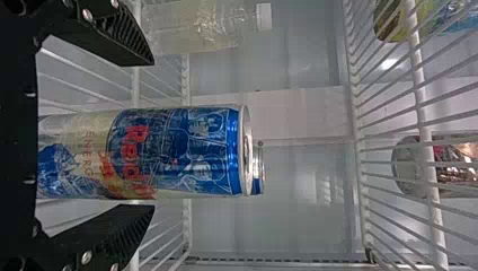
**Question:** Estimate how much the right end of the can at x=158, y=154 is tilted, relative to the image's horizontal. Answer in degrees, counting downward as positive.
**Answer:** -3

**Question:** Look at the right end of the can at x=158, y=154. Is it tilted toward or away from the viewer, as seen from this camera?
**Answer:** toward the viewer

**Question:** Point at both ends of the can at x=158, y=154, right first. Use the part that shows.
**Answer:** x=252, y=150 and x=37, y=160

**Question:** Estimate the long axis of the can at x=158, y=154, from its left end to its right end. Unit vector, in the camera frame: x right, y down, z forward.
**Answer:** x=1.00, y=-0.05, z=-0.07

